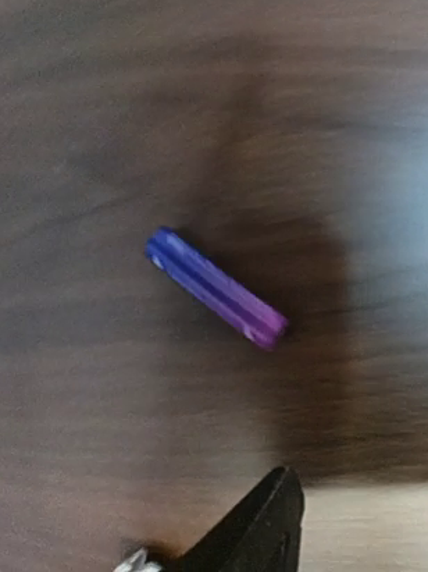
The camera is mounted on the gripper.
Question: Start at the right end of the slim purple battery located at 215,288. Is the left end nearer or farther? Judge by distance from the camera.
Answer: farther

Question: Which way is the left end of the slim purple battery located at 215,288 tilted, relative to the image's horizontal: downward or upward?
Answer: upward

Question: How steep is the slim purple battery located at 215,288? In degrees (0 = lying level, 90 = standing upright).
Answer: 0 deg

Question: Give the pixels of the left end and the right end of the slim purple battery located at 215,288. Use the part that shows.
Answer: 151,236 and 280,336

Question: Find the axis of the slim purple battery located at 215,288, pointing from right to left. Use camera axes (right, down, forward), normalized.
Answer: x=-0.77, y=-0.58, z=0.25

